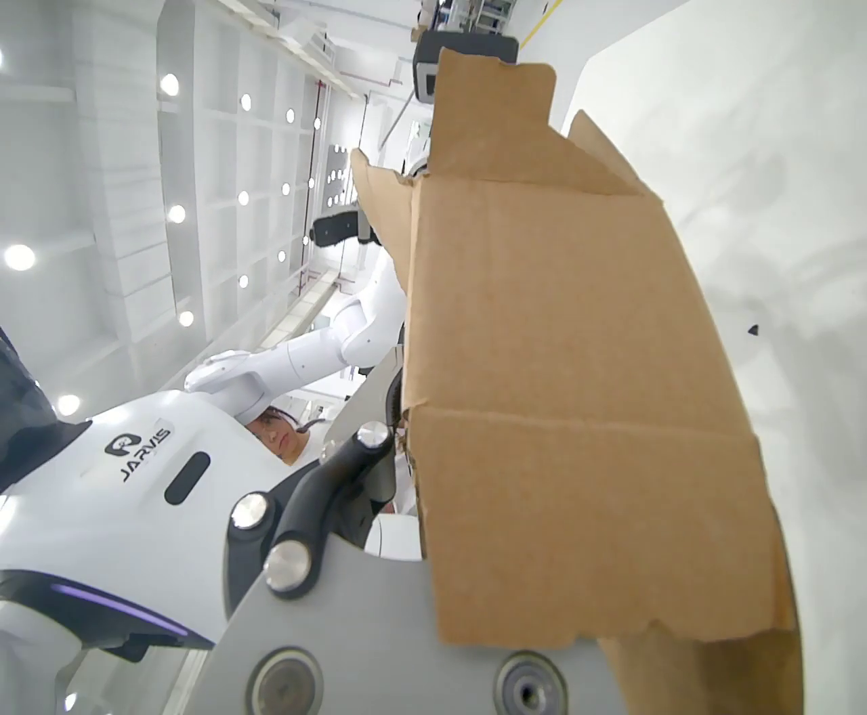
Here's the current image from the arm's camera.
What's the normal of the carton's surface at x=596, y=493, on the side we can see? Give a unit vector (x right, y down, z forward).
(0.04, -0.35, -0.93)
